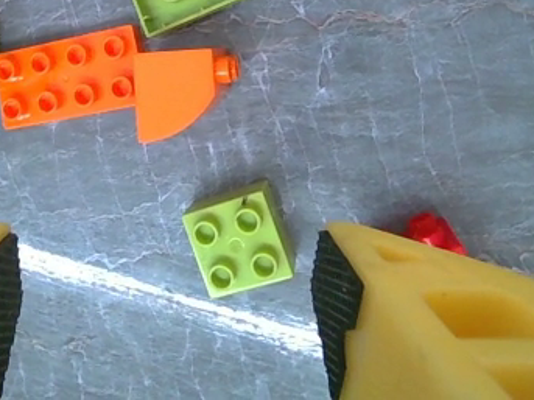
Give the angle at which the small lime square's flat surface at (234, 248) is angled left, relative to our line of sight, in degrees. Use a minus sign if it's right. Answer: 9
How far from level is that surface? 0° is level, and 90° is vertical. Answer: 1 deg
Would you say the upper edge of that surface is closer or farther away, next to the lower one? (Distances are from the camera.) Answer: Closer
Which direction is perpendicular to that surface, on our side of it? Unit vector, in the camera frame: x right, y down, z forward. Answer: (-0.10, 0.23, -0.97)
